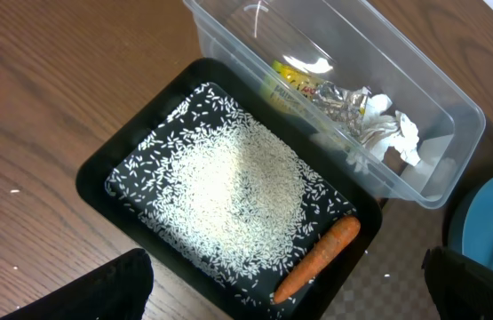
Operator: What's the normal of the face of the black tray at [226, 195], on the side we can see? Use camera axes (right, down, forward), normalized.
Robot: [0.11, -0.15, -0.98]
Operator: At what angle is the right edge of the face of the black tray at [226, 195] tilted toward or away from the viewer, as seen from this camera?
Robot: 2 deg away
